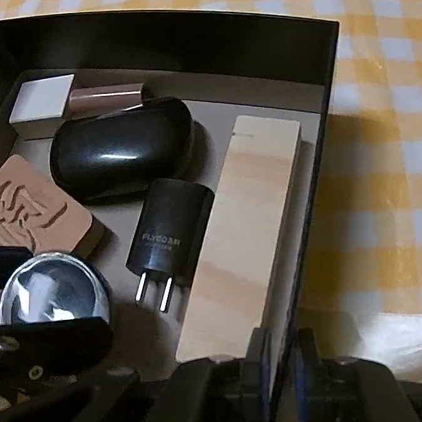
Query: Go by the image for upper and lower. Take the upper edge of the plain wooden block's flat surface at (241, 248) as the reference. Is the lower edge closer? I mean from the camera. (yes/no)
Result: Yes.
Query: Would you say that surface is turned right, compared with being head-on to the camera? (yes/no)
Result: No.
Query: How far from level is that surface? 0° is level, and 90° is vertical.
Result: 1 degree.
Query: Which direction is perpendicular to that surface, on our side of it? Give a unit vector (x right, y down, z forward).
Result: [-0.19, -0.41, -0.89]
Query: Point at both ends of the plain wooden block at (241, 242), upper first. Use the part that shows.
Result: (275, 115) and (208, 369)
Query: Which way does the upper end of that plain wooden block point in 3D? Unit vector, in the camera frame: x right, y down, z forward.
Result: [0.27, -0.90, 0.35]
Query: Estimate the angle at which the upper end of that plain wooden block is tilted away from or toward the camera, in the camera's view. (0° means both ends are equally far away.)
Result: Away from the camera by 19 degrees.
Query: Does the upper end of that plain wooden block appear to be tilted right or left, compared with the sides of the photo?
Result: Right.
